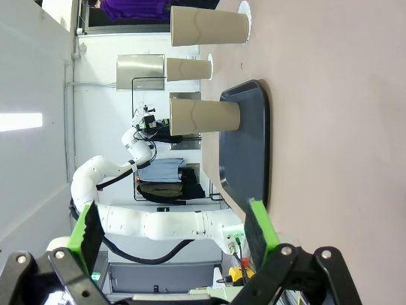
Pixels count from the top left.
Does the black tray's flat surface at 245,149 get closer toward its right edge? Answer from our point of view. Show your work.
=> Normal (right, down, forward): [-0.99, 0.03, -0.16]
Result: yes
